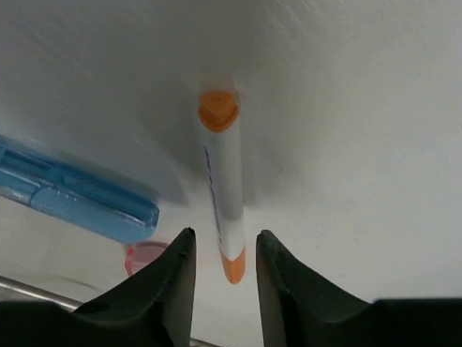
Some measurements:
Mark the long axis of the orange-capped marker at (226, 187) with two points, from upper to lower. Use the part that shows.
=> (216, 91) and (236, 283)
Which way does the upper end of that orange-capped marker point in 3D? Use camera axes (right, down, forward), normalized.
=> (-0.05, -0.64, -0.77)
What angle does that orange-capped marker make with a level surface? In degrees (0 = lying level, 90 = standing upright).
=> 0 degrees
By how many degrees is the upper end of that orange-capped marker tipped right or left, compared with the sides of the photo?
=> 6 degrees left
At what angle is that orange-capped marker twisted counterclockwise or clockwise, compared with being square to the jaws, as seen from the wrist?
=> 3 degrees counterclockwise
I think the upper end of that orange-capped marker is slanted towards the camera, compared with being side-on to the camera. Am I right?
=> Yes
